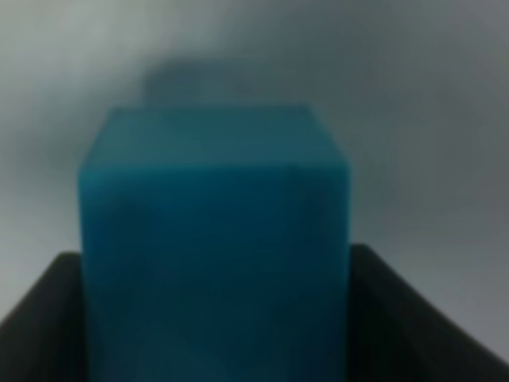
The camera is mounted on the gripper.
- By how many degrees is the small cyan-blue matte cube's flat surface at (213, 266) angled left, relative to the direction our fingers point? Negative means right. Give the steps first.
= Normal (right, down, forward): x=0.10, y=0.29, z=-0.95
Fingers: x=-0.10, y=-0.48, z=0.87
Result: 1
